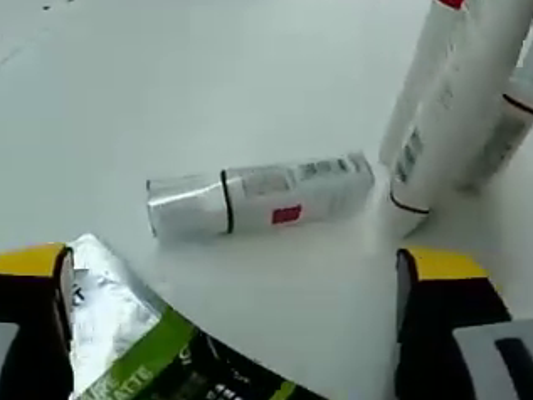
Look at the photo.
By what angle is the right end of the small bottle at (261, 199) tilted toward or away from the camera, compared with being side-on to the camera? Away from the camera by 10 degrees
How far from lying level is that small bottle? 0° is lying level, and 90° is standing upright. 1 degree
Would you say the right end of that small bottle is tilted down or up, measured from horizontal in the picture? Up
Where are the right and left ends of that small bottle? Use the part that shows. (373, 179) and (148, 211)
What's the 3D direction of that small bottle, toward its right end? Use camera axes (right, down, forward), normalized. [0.97, -0.14, 0.17]
